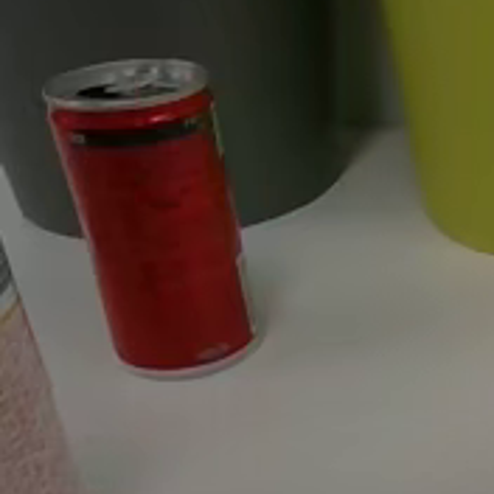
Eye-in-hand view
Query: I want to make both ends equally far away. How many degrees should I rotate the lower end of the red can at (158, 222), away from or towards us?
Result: Turn it 20 degrees towards us
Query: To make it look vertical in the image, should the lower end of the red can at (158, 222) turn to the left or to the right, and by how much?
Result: Turn it 13 degrees left
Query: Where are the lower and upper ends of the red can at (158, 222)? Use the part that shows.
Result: (192, 374) and (122, 61)
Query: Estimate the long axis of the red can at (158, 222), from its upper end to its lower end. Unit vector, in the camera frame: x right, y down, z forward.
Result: x=0.14, y=0.92, z=0.37
